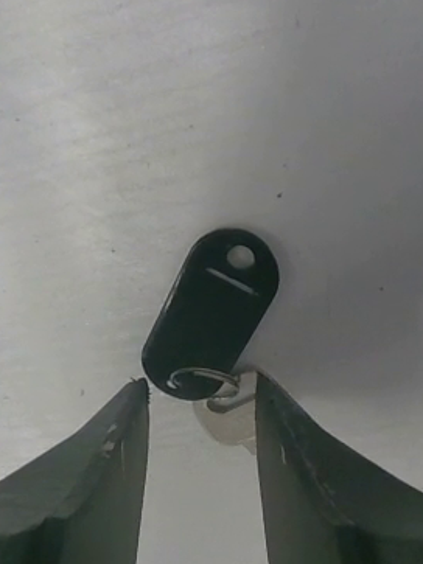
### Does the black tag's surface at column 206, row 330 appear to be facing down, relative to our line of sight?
yes

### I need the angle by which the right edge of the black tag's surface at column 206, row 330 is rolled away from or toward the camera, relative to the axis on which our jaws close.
9° toward the camera

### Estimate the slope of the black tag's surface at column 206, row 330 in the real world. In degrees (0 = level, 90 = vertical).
2°

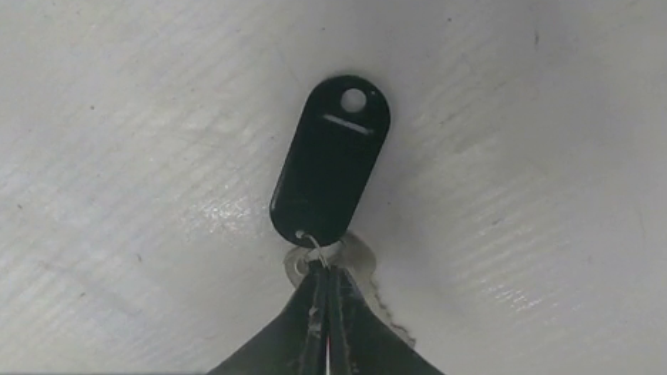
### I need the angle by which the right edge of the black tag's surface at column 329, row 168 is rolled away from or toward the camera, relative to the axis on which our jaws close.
1° toward the camera

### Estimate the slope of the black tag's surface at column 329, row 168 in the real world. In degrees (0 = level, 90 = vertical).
2°

